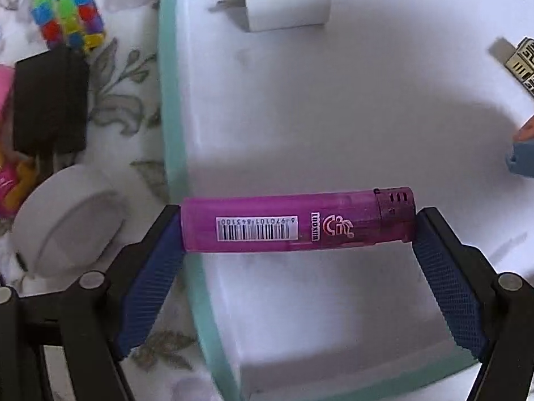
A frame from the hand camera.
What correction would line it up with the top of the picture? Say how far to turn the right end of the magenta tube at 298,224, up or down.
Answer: Turn it 3° down.
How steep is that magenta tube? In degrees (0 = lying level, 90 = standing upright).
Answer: 3°.
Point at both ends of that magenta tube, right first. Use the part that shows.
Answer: 415,213 and 181,226
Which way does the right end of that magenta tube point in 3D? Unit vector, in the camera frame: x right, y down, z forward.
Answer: x=1.00, y=-0.04, z=-0.02
